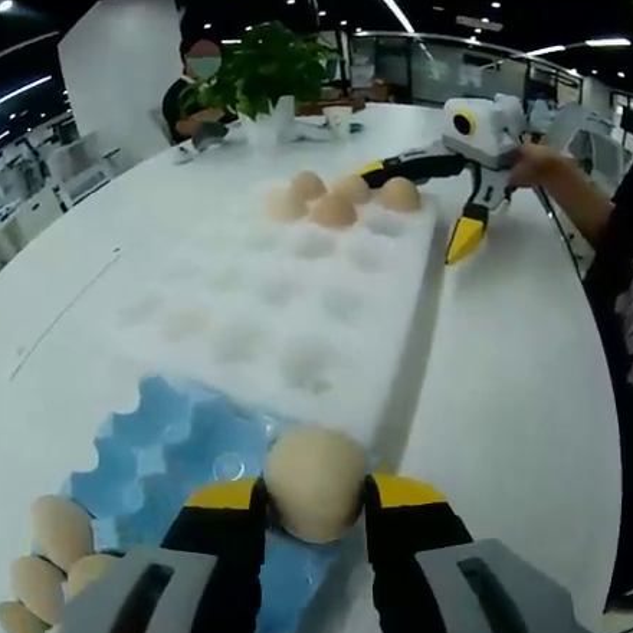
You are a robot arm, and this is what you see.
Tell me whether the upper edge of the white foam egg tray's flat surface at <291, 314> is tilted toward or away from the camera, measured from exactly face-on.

Away

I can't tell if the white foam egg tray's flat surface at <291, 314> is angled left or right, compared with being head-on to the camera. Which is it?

Left

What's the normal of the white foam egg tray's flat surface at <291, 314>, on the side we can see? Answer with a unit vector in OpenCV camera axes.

[-0.08, -0.72, -0.69]

